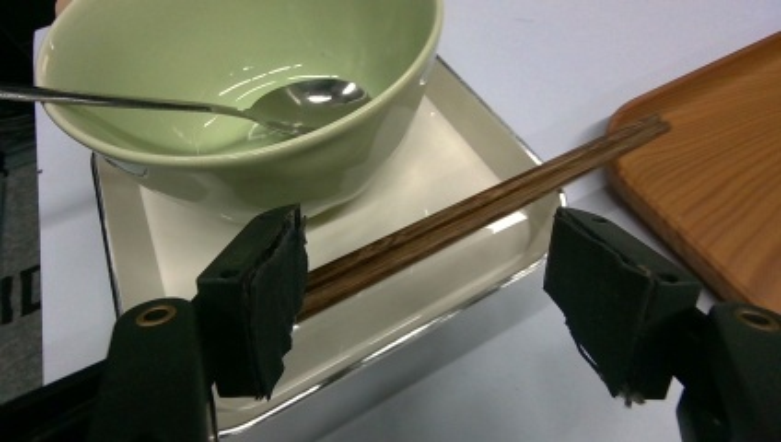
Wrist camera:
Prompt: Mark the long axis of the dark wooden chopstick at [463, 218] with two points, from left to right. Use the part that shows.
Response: [291, 302] and [665, 119]

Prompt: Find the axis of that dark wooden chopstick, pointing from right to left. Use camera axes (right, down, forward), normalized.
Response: (-0.88, 0.41, -0.22)

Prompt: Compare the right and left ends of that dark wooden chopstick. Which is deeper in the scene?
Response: The right end.

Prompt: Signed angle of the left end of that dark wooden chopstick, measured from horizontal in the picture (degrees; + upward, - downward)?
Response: -26

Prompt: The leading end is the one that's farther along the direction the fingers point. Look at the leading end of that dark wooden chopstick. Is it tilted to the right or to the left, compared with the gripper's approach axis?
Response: Right.

